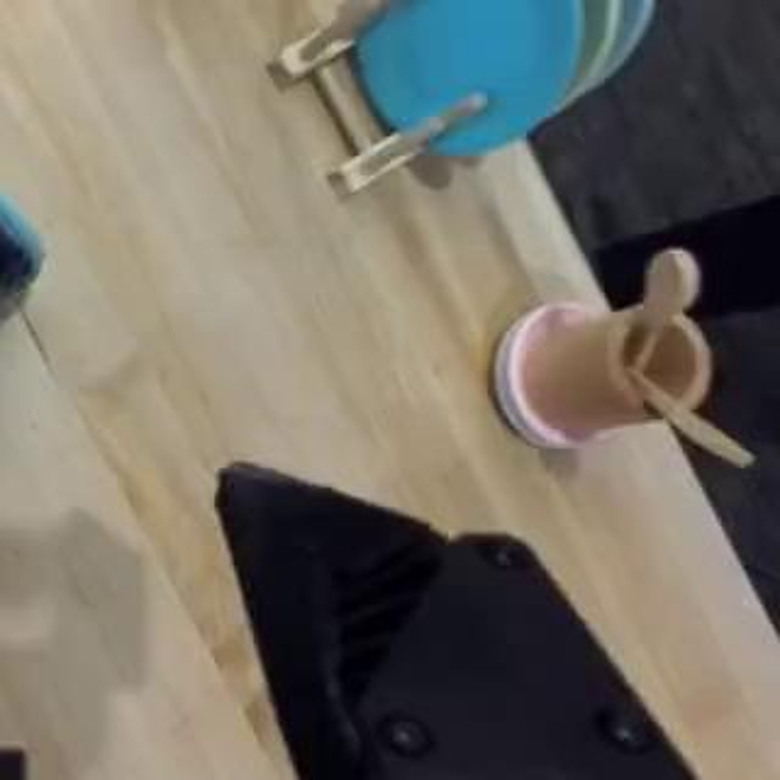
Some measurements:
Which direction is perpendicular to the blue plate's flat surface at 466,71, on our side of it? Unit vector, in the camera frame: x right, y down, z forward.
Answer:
x=-0.56, y=0.49, z=-0.67
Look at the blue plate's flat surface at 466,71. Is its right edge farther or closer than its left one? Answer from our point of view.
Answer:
closer
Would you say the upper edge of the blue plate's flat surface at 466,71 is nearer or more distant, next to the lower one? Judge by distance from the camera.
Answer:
nearer
